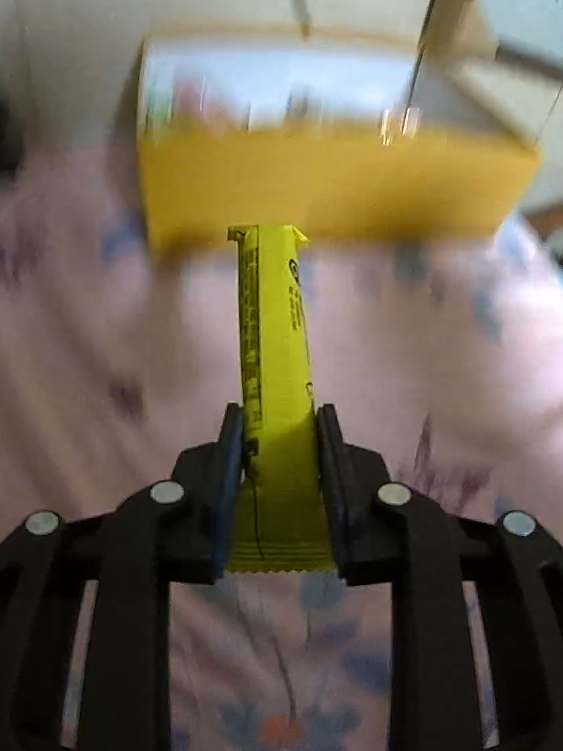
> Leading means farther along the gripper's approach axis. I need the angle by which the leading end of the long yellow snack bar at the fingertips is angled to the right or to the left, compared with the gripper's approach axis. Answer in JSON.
{"direction": "left", "degrees": 4}
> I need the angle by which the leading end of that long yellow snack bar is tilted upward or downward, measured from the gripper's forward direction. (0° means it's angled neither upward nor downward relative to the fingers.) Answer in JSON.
{"direction": "up", "degrees": 35}
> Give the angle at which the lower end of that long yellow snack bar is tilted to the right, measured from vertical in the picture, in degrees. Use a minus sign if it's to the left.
4
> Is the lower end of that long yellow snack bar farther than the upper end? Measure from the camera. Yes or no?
No
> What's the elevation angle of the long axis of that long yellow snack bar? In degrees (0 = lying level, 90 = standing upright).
4°
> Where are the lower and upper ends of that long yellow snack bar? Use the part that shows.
(288,573) and (264,226)
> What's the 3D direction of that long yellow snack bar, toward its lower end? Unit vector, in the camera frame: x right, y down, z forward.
x=0.07, y=0.85, z=-0.52
